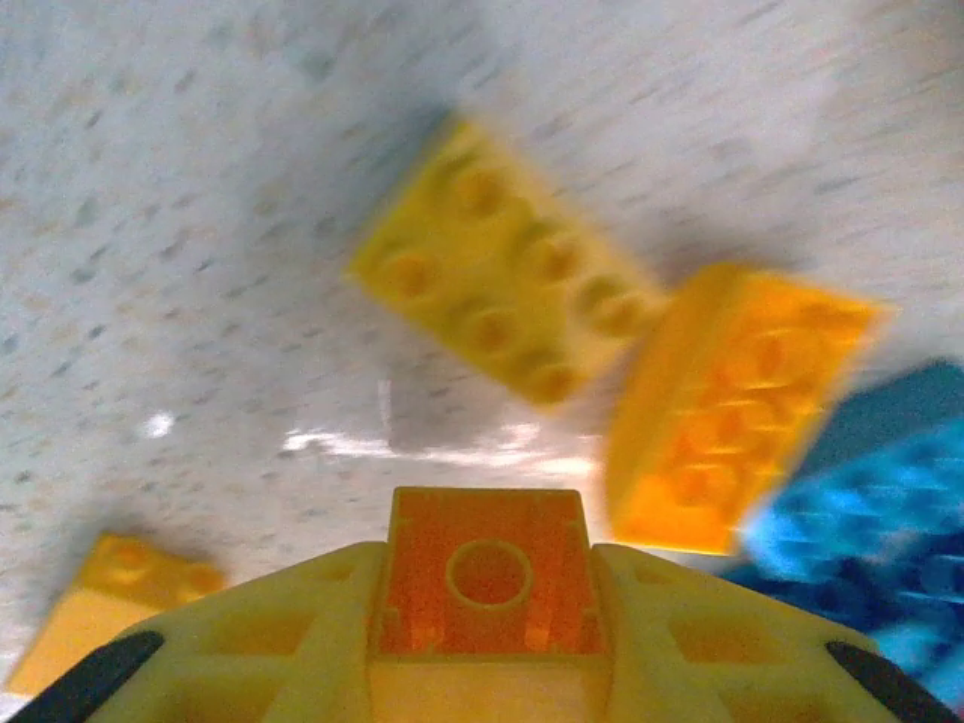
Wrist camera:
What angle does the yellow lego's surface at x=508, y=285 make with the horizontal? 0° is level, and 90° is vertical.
1 deg

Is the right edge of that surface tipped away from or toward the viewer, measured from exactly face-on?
Away from the viewer

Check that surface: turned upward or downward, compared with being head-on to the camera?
Downward

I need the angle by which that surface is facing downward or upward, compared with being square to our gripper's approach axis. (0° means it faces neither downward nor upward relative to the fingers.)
Downward by 1 deg

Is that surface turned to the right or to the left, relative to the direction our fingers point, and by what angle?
To the right by 10 deg

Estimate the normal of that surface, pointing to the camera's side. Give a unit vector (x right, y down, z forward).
x=0.15, y=0.46, z=-0.87

